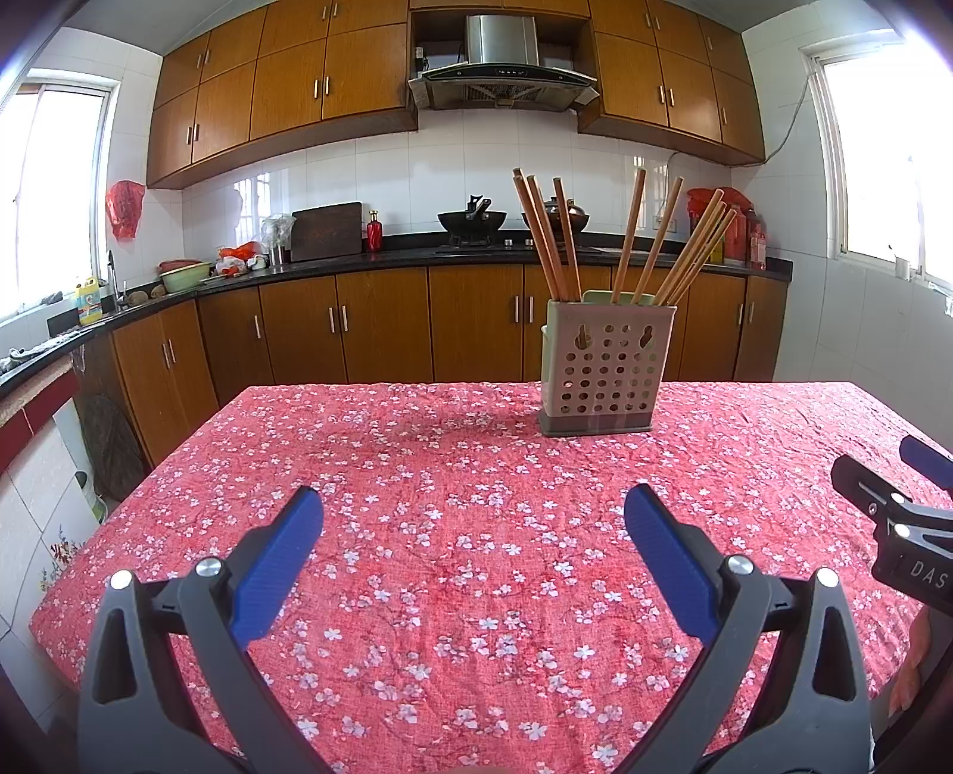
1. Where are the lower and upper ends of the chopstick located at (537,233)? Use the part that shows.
(556,300) and (515,168)
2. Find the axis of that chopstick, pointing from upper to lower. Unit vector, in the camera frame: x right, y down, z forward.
(0.34, 0.66, 0.66)
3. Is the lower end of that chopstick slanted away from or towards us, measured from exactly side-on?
away
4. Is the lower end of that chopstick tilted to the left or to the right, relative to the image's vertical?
right
